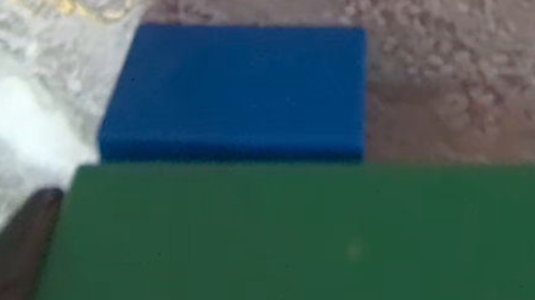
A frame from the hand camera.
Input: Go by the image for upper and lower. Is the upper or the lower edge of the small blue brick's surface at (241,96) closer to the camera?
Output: the lower edge
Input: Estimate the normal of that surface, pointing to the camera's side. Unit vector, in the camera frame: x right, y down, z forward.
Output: x=-0.06, y=-0.62, z=-0.78
